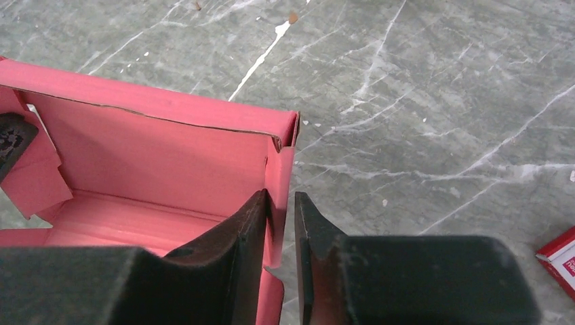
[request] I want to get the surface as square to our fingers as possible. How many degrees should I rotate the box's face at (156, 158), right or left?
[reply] Turn it 7 deg right
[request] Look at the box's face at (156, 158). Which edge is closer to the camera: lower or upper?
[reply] The upper edge
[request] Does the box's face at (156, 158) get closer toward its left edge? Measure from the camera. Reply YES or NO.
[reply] NO
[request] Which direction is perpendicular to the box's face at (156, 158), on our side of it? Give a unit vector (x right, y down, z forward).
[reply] x=-0.13, y=0.60, z=-0.79
